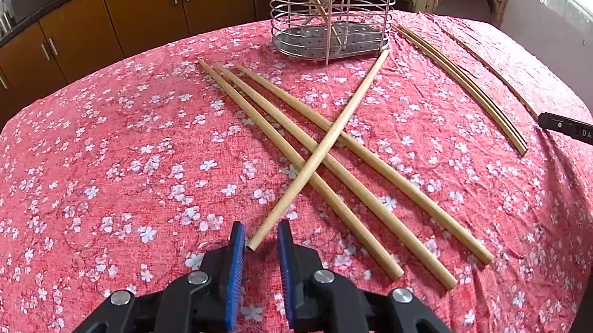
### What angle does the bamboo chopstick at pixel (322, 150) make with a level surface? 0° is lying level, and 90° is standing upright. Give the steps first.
Ends: lower (250, 248); upper (387, 49)
Axis, upper to lower (right, down, forward): x=-0.50, y=0.66, z=-0.55
Up: x=0.03, y=-0.62, z=-0.78
Result: 0°.

